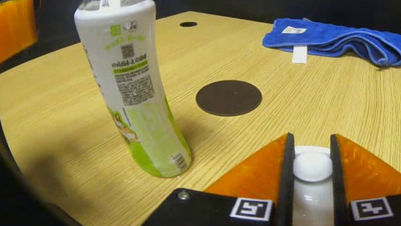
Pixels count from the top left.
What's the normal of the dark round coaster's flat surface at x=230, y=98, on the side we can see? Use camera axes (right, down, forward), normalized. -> (-0.16, -0.77, -0.62)
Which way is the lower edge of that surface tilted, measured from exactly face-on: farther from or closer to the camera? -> Closer to the camera.
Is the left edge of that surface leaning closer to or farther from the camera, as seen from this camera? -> Farther from the camera.
